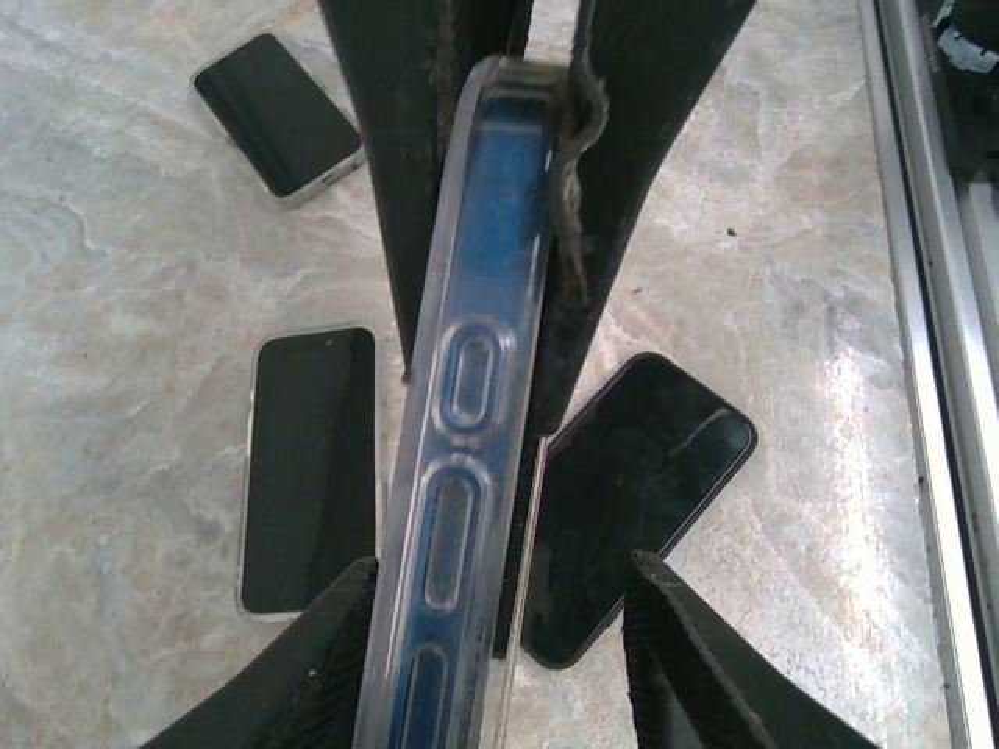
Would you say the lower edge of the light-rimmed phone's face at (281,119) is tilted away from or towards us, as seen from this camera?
Towards
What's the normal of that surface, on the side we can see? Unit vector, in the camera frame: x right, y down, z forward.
[-0.14, -0.36, -0.92]
